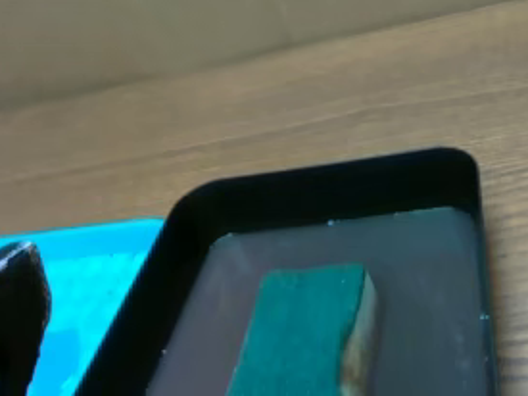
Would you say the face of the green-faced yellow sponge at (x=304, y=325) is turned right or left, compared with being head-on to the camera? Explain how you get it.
Normal (right, down, forward): [-0.30, -0.80, -0.51]
Result: Left
